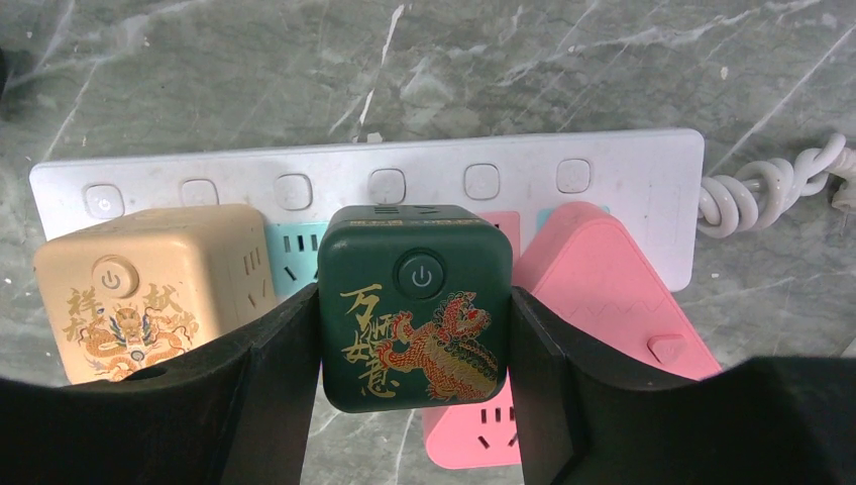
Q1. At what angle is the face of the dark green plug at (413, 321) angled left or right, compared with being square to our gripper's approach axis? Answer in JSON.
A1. {"direction": "right", "degrees": 9}

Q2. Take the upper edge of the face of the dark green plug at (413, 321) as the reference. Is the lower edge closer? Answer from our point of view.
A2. No

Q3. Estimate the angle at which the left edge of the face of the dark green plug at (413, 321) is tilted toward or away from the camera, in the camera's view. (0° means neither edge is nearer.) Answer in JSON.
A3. {"direction": "toward", "degrees": 4}

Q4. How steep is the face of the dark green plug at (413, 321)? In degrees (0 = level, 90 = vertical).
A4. 5°

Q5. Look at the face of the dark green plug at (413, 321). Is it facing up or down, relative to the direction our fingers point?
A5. Up

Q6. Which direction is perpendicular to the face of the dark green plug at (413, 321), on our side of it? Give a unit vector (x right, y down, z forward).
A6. x=0.09, y=0.20, z=-0.97

